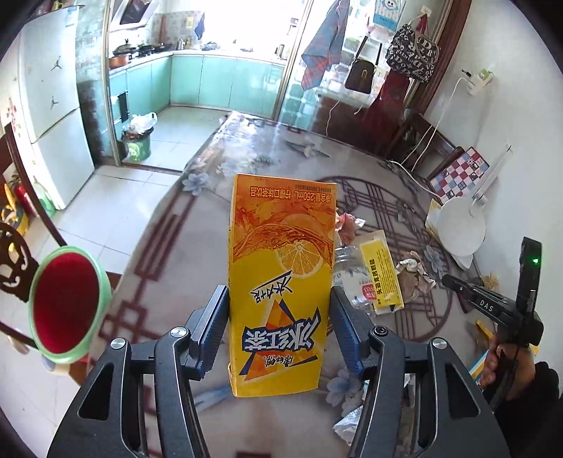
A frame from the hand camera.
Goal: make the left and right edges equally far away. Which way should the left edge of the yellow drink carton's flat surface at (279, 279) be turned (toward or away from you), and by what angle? Turn it away from me by 12 degrees.
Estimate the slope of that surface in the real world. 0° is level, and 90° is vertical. 37 degrees.
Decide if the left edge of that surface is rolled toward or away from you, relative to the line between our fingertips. Toward me.
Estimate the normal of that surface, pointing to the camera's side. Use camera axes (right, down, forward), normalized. x=0.20, y=-0.02, z=-0.98
